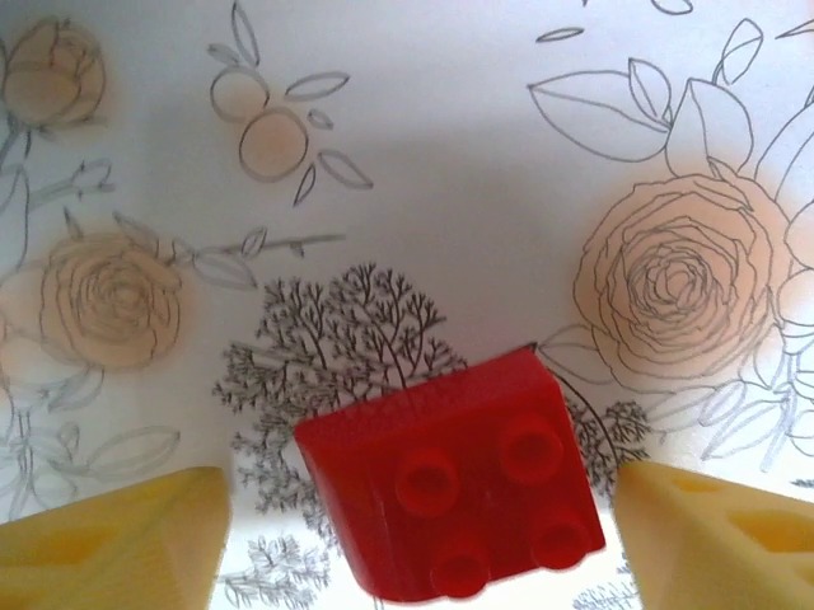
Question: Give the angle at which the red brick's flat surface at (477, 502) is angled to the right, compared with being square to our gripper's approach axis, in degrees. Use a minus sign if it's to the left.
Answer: -2

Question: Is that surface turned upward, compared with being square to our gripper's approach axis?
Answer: Yes.

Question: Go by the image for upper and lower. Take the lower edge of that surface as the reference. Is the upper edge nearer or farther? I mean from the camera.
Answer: Nearer.

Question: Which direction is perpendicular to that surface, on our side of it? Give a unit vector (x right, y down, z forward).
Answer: (-0.04, 0.18, -0.98)

